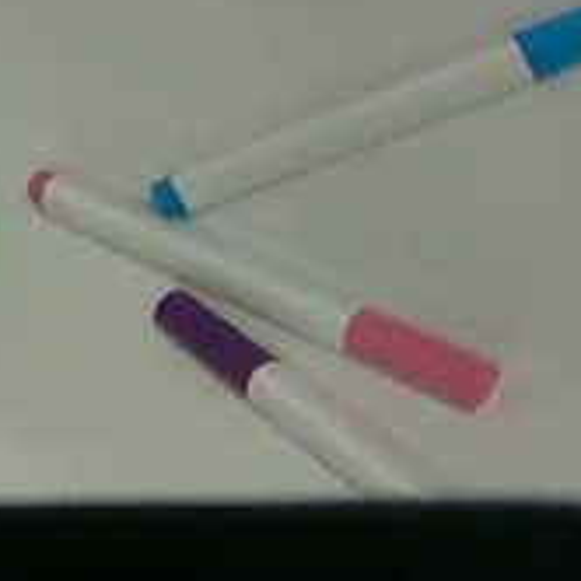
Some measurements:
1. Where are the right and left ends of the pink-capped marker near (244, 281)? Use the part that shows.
(493, 393) and (29, 185)
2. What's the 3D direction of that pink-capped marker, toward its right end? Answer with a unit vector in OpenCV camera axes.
x=0.86, y=0.40, z=-0.33
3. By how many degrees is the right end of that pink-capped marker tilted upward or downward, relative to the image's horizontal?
downward by 24 degrees
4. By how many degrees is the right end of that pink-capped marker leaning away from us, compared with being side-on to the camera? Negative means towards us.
-21
